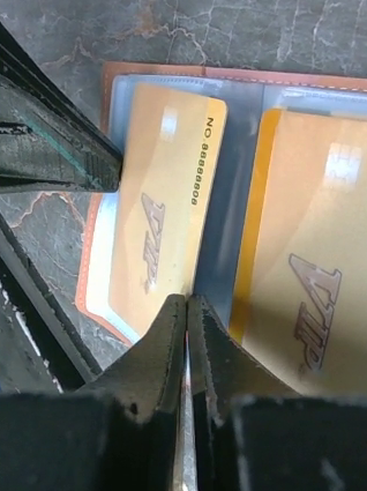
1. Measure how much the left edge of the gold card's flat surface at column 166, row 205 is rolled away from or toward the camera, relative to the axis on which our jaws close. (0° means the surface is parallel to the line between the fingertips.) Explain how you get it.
Normal (right, down, forward): (-0.77, 0.03, -0.63)
Line between the fingertips: (1.00, 0.00, -0.02)
Result: 49 degrees away
